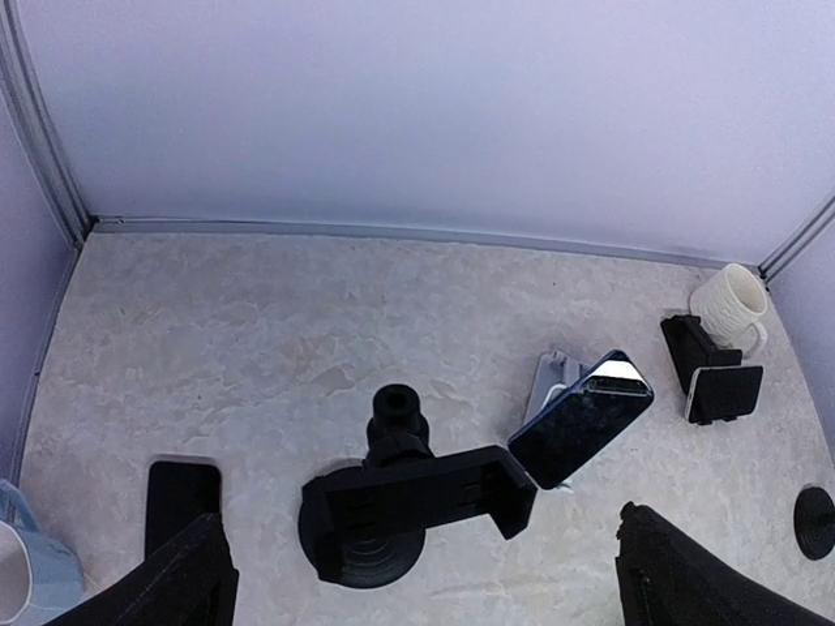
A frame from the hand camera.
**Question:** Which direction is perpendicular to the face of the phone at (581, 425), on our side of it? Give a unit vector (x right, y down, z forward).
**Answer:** x=-0.08, y=0.05, z=-1.00

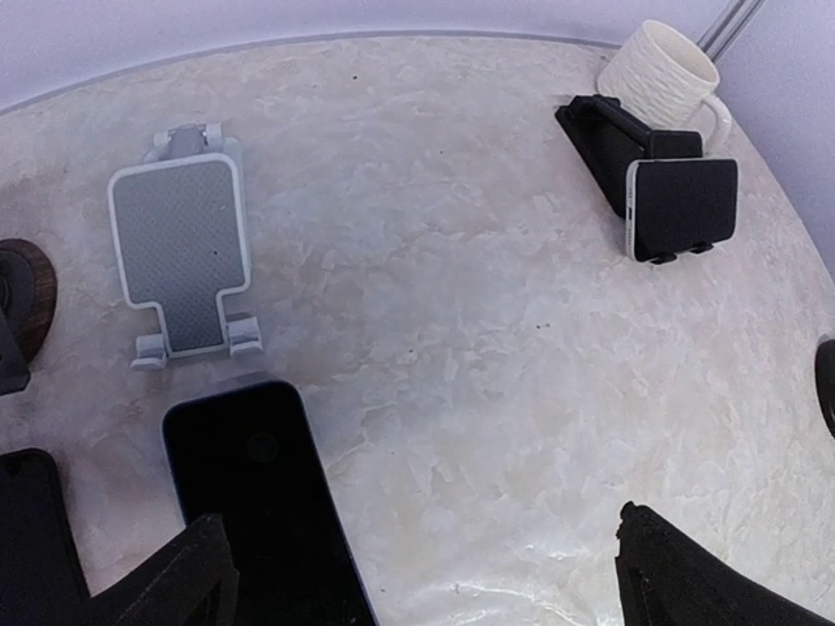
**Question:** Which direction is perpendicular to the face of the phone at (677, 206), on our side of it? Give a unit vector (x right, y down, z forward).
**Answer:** x=0.38, y=0.30, z=-0.87

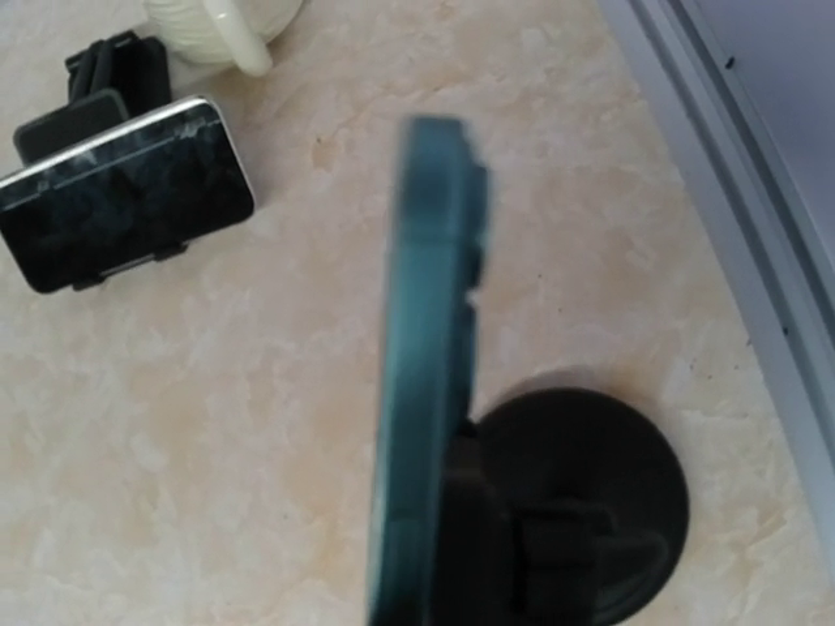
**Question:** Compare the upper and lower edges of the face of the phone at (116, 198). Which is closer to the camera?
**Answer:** Upper.

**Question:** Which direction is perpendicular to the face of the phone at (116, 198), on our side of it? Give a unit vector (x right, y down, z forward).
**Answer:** x=0.06, y=0.44, z=-0.90

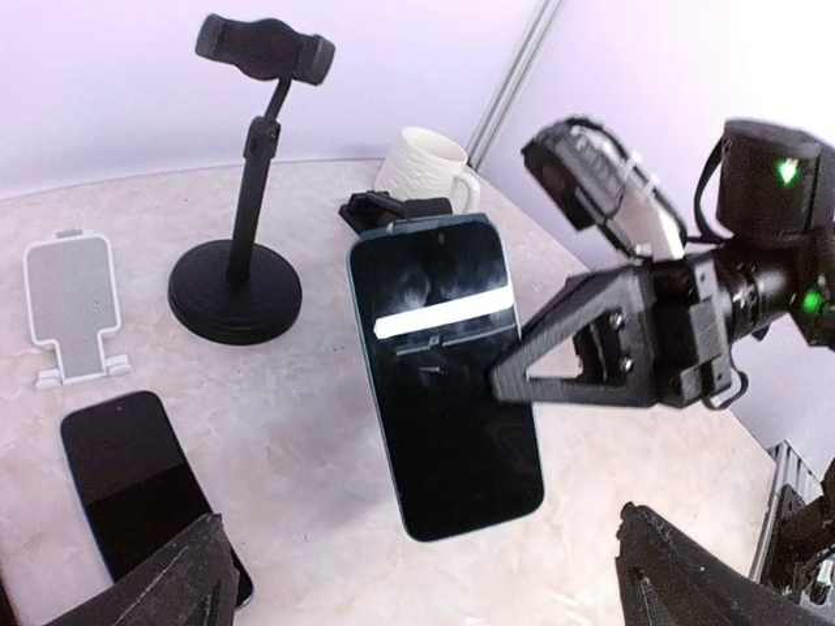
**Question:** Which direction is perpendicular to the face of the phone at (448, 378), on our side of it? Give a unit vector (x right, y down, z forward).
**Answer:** x=0.09, y=0.00, z=-1.00

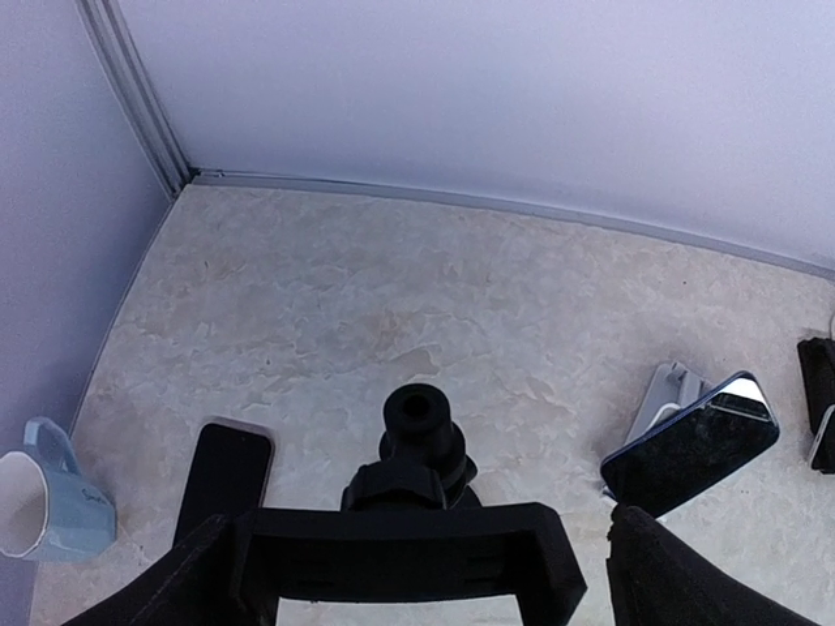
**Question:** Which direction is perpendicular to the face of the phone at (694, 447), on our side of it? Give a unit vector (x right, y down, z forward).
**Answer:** x=-0.37, y=0.06, z=-0.93

